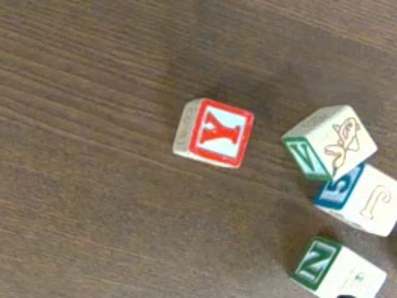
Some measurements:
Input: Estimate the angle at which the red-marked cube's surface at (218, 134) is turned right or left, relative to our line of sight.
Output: Right by 20°.
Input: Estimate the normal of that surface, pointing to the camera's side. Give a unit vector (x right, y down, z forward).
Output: x=0.30, y=0.02, z=-0.95
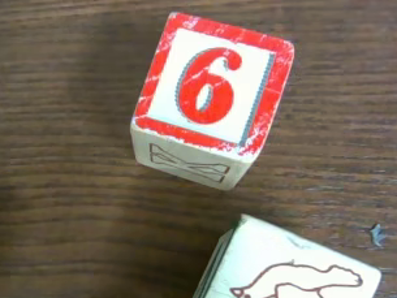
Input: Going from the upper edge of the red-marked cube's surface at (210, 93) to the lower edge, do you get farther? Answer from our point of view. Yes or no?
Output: No.
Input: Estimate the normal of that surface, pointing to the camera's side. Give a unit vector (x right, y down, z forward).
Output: x=0.09, y=-0.25, z=-0.96
